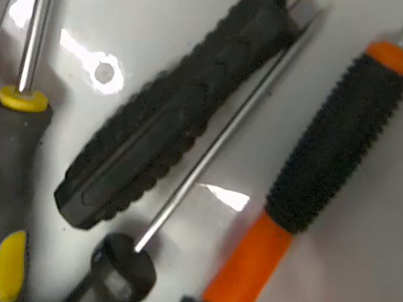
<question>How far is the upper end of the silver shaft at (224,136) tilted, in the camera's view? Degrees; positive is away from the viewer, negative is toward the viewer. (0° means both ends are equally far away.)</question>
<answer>-14</answer>
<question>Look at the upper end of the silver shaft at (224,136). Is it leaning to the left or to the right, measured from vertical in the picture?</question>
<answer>To the right.</answer>
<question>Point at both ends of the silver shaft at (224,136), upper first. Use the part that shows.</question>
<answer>(316,19) and (134,249)</answer>
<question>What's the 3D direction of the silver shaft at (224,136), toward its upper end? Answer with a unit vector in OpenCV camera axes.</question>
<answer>(0.62, -0.74, -0.27)</answer>
